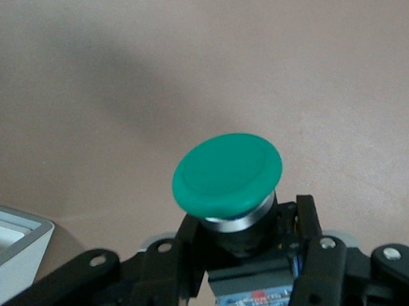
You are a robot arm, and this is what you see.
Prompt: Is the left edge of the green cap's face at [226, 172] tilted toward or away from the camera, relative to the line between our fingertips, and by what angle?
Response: away by 6°

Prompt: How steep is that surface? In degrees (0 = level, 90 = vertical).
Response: 58°

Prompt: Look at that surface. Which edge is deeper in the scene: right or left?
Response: left

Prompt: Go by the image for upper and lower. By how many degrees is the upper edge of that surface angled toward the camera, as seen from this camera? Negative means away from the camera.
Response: -46

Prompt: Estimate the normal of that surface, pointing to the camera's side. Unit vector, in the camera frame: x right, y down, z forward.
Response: (-0.22, -0.74, -0.64)

